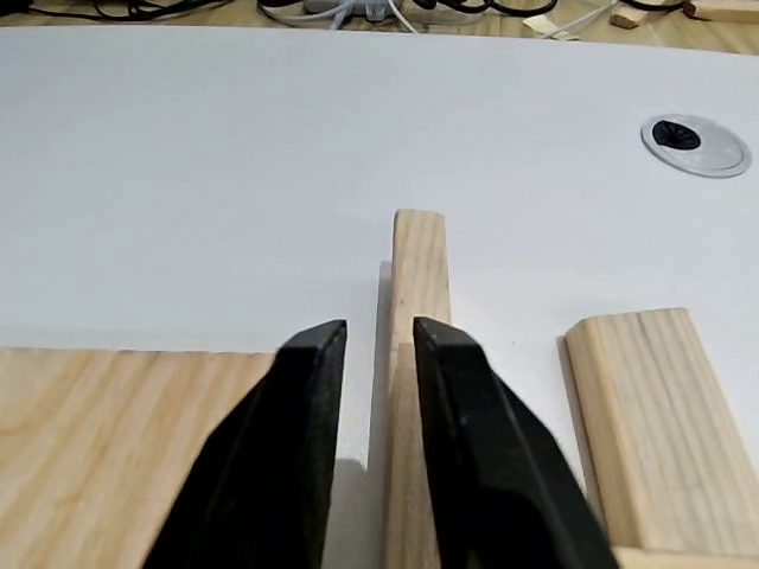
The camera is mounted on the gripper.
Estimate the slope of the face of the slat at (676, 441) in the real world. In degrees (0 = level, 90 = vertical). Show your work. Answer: Normal (right, down, forward): x=-0.04, y=-0.57, z=-0.82
Up: x=-0.02, y=-0.58, z=-0.82
Result: 1 degree.
